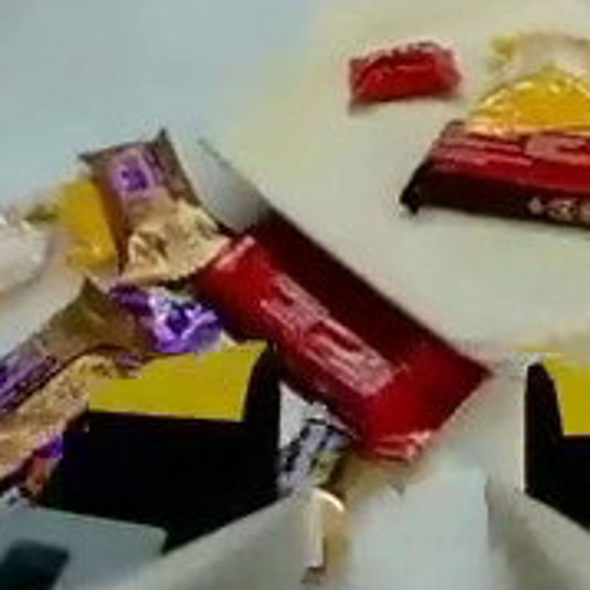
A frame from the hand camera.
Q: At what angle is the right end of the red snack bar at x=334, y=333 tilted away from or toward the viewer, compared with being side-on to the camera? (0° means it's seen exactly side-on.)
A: 34° toward
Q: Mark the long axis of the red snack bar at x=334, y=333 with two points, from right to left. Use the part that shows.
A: x=440, y=428 and x=232, y=232
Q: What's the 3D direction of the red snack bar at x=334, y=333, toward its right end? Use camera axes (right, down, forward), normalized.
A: [0.57, 0.56, -0.60]
